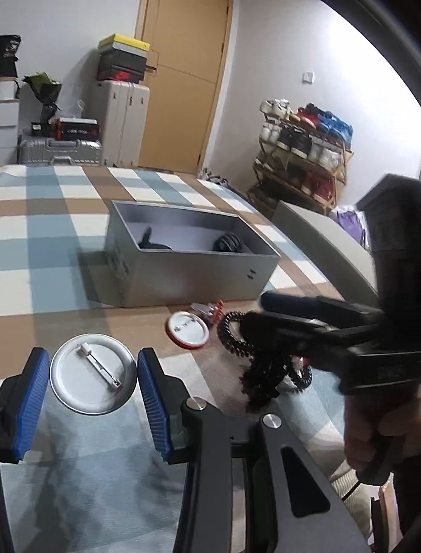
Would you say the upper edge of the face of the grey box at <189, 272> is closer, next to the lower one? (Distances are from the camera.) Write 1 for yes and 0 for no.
1
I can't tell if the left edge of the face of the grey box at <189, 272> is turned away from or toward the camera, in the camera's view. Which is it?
Toward
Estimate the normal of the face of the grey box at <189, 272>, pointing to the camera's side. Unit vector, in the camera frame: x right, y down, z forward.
[0.47, 0.63, -0.61]
